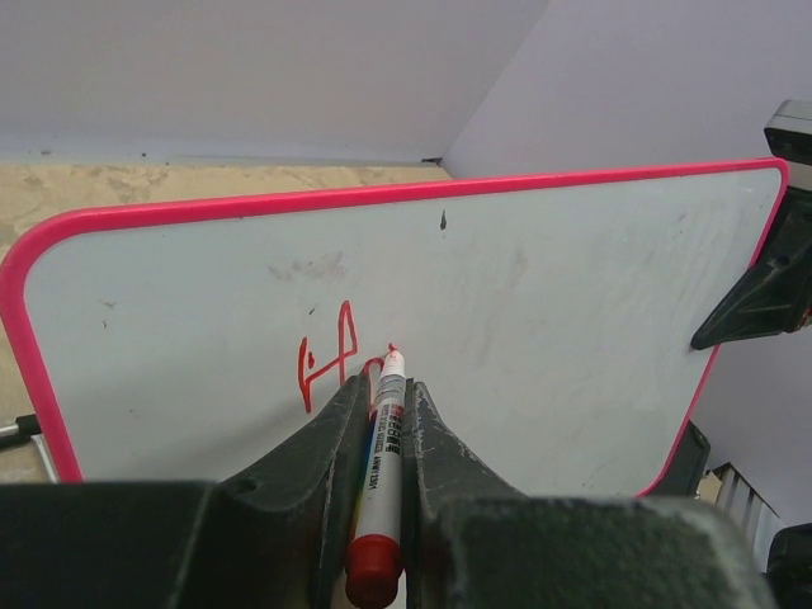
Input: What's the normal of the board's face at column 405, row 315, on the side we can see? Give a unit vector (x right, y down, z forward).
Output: [0.49, 0.41, -0.77]
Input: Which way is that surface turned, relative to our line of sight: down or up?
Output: down
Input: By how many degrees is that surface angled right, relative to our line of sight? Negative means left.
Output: 33
